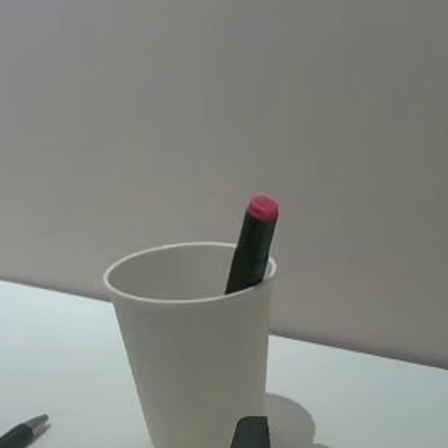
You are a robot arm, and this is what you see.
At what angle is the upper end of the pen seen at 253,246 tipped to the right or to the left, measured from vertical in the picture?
right by 16 degrees

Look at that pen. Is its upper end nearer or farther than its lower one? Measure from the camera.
nearer

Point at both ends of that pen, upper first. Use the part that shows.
267,196 and 239,296

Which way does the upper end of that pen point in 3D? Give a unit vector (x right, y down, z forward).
x=0.21, y=-0.84, z=-0.50

